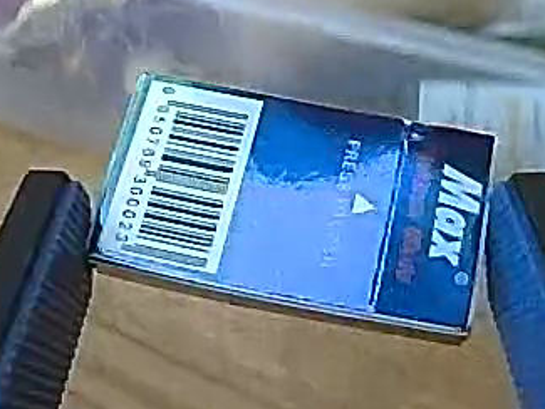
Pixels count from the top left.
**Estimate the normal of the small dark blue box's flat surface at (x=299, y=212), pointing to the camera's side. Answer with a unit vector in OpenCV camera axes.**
[-0.03, -0.35, -0.93]

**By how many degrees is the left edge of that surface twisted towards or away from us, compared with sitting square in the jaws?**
away by 2°

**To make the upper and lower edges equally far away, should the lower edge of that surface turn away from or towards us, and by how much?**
turn it away from us by 20°

